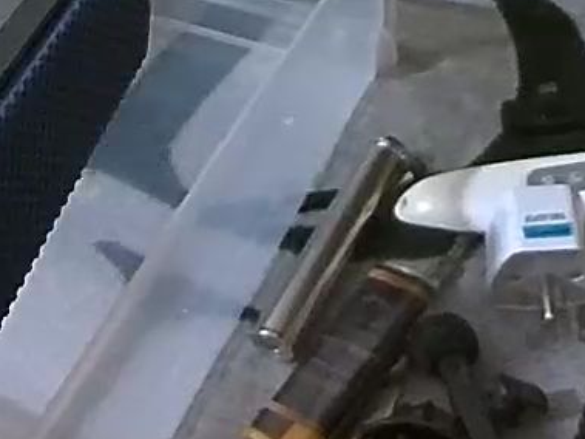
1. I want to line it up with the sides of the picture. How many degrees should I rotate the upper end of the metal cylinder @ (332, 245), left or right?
Turn it 32 degrees left.
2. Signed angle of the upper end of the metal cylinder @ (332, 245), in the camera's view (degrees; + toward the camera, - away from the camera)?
-31
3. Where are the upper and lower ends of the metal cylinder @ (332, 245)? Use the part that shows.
(397, 140) and (267, 349)
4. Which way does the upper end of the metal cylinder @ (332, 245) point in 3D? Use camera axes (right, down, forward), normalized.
[0.48, -0.72, 0.50]
